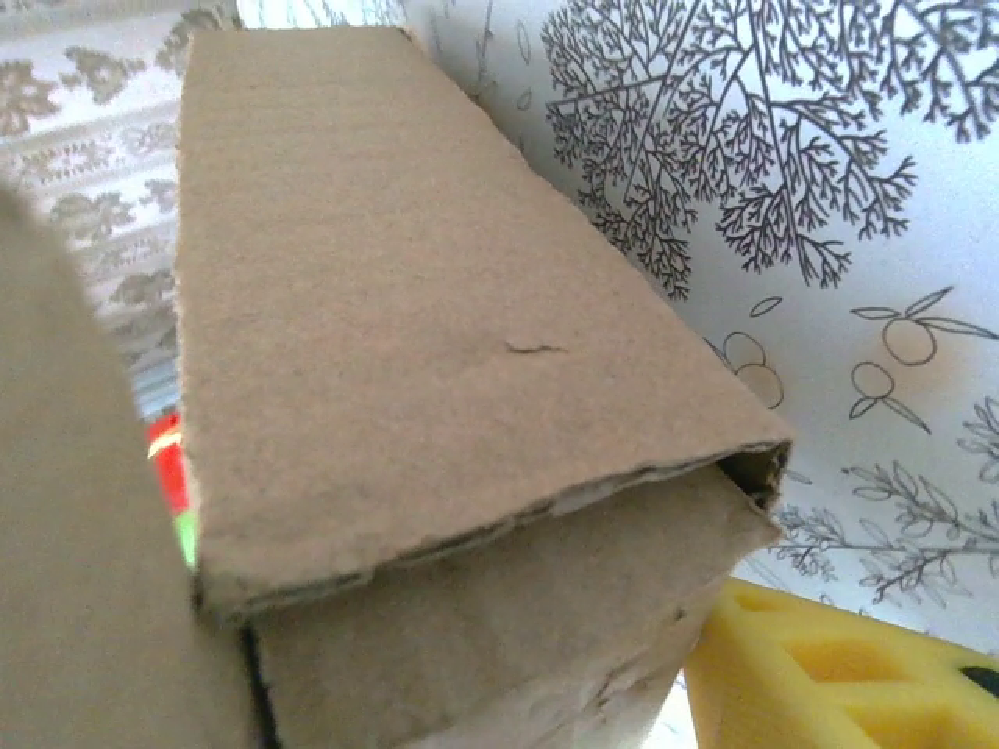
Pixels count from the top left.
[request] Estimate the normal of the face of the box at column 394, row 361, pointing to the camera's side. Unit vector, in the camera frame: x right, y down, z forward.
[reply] x=0.08, y=-0.72, z=-0.69
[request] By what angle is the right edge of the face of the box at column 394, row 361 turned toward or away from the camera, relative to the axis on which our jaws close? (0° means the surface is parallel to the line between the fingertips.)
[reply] 6° away.
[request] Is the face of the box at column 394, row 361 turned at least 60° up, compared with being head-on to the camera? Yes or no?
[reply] No.
